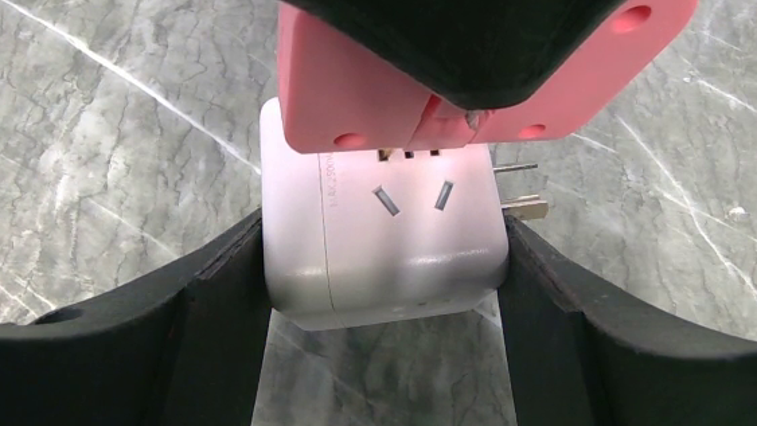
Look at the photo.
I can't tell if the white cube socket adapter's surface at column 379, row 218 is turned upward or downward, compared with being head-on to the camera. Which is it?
up
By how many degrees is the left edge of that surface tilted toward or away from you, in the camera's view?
1° toward
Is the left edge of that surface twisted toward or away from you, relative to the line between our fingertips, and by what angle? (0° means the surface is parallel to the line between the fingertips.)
4° toward
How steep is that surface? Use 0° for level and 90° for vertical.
2°
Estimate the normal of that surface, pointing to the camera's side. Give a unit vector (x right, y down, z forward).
(0.01, -0.30, -0.95)
